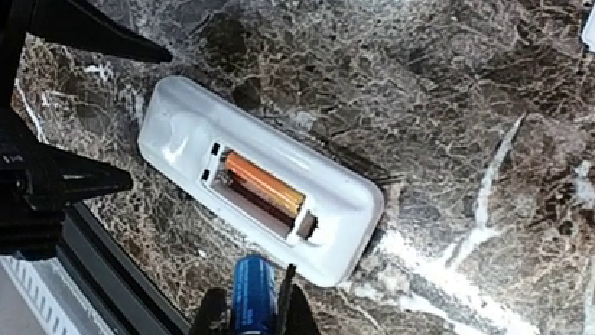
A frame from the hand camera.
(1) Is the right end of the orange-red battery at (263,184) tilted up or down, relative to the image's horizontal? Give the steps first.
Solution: Ends: right (302,208); left (224,159)
Result: down
